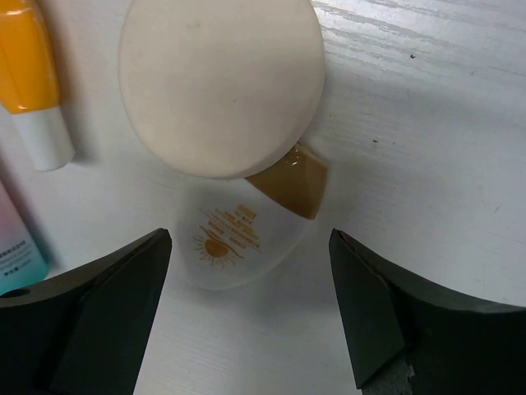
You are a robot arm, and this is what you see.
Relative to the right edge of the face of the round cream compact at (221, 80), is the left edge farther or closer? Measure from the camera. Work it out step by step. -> Normal (right, down, forward): x=-0.28, y=0.14, z=-0.95
Result: Farther
